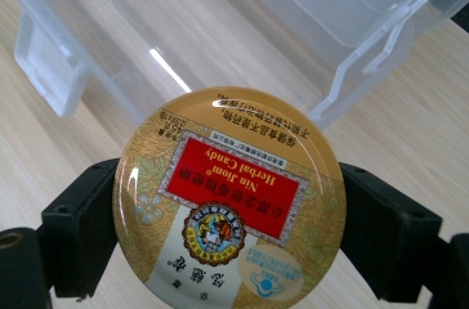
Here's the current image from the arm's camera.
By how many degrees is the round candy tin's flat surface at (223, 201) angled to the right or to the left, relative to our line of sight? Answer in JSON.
{"direction": "right", "degrees": 5}
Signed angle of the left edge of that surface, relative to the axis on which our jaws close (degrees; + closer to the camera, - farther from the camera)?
-1
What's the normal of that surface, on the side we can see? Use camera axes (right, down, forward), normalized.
x=0.12, y=-0.10, z=-0.99
